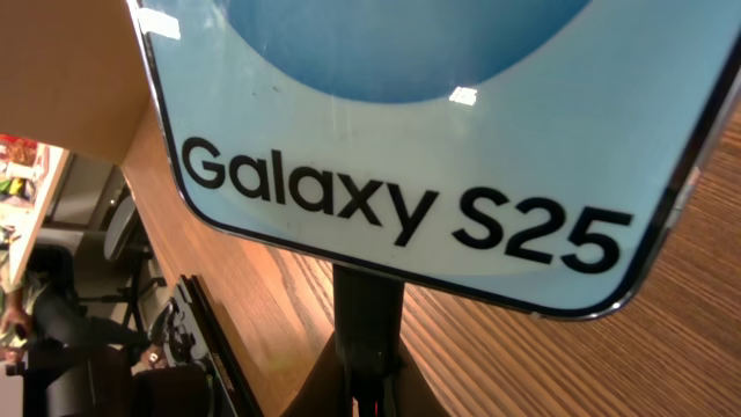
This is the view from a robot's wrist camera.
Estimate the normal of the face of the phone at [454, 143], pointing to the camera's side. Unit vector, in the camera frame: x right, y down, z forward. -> (-0.36, 0.40, -0.84)
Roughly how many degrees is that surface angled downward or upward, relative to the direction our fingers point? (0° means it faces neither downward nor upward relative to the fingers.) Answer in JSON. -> {"direction": "down", "degrees": 1}
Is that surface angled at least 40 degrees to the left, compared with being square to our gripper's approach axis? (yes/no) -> no
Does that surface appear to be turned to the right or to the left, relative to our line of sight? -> left
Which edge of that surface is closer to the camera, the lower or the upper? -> upper
